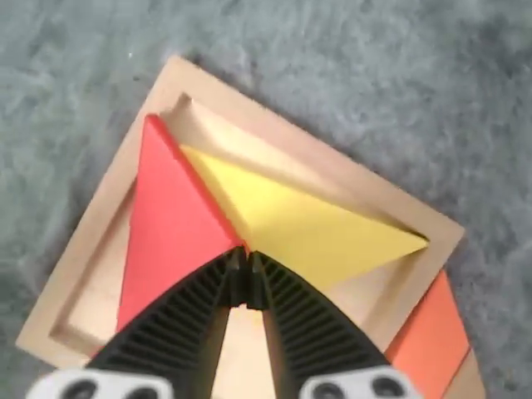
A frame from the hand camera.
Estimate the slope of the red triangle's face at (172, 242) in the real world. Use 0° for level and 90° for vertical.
18 degrees.

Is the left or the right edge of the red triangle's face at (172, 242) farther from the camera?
Left.

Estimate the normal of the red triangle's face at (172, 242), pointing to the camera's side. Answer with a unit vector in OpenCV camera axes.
(-0.25, 0.01, -0.97)

